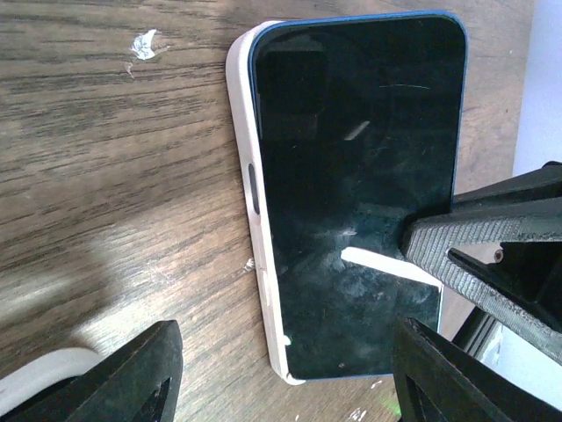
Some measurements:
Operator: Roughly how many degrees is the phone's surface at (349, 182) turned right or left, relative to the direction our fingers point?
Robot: Right by 2°.
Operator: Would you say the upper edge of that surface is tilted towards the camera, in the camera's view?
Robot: Yes.
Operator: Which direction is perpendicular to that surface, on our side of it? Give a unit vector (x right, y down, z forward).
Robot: x=0.02, y=0.32, z=-0.95
